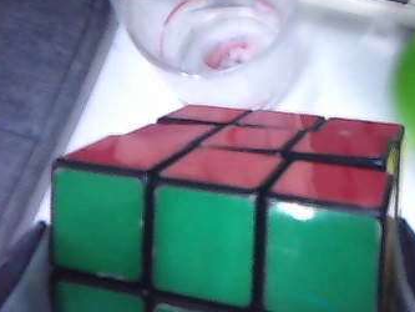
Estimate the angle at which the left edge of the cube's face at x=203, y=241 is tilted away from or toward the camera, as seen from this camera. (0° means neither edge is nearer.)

Away by 26 degrees

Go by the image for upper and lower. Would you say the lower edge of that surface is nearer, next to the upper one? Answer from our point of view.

No

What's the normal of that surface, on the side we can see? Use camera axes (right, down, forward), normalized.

[-0.41, 0.24, -0.88]

